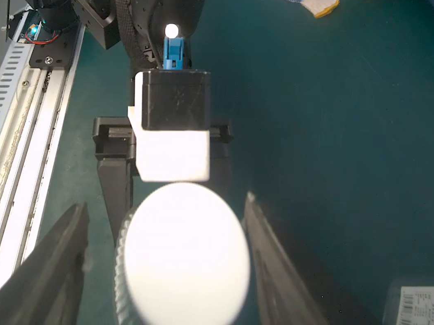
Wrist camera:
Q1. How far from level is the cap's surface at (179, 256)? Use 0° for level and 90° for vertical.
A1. 3°

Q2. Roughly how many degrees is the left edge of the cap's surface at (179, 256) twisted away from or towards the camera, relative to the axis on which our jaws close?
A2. 1° away from the camera

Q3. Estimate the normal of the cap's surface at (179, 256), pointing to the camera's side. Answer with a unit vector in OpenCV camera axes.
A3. x=0.14, y=-0.36, z=-0.92

